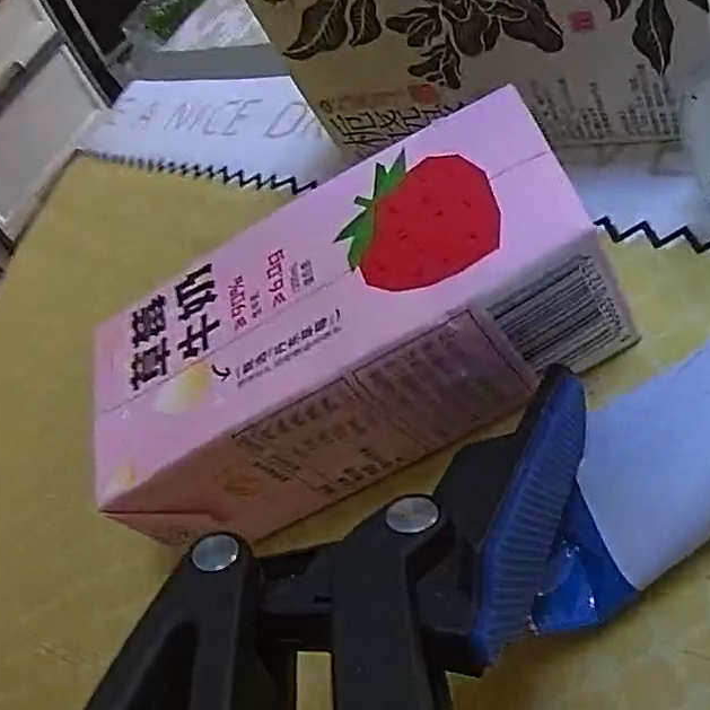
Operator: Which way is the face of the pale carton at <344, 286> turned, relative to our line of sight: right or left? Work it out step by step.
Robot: Normal (right, down, forward): x=-0.55, y=-0.43, z=-0.72
Result: Left
